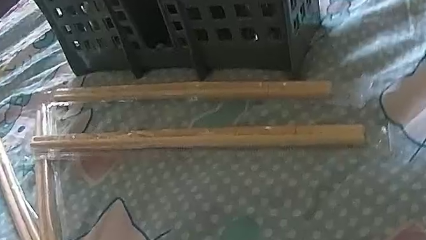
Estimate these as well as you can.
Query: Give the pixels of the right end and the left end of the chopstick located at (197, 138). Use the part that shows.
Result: (365, 134) and (31, 147)
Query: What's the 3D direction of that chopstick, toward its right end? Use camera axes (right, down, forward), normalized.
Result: [0.93, -0.04, -0.37]
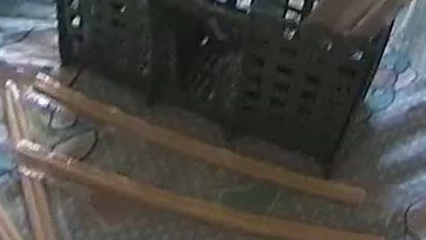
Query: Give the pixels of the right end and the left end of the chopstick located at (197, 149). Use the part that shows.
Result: (366, 199) and (34, 82)
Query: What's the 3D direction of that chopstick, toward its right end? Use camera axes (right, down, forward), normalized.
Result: [0.93, 0.34, -0.16]
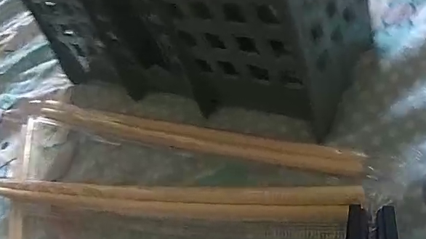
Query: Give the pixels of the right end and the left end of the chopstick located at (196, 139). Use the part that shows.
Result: (366, 166) and (30, 108)
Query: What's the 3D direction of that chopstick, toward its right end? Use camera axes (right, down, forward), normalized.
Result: [0.81, 0.11, -0.57]
